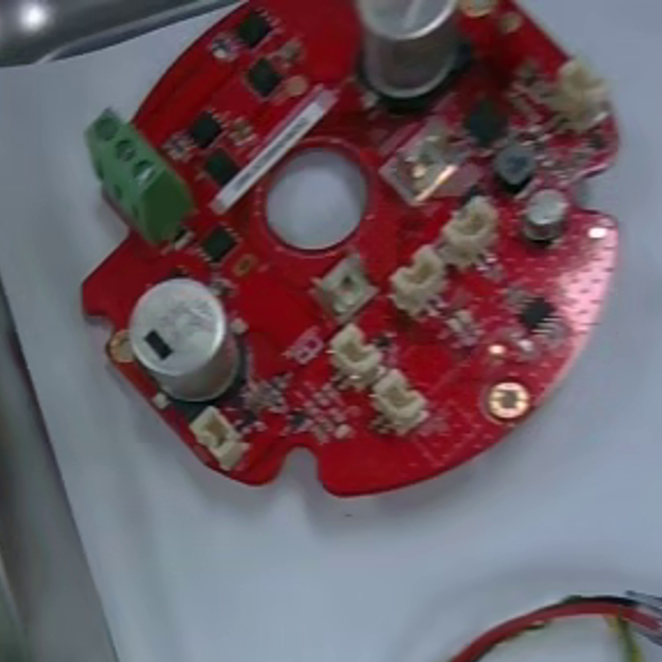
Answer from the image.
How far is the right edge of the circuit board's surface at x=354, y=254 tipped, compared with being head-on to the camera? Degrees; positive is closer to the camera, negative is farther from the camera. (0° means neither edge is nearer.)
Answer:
5
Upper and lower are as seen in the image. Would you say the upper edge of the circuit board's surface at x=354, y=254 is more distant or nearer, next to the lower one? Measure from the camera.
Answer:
more distant
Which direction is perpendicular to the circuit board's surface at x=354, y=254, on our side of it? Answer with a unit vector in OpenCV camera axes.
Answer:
(-0.10, -0.36, -0.93)
